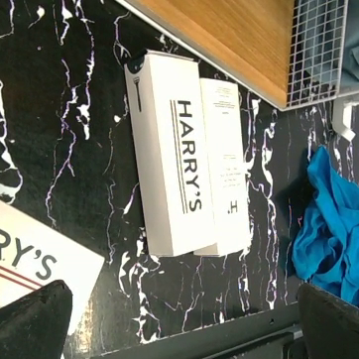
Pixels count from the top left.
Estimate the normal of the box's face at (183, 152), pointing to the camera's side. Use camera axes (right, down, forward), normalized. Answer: (0.68, -0.08, -0.73)
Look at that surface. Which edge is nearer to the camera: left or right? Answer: left
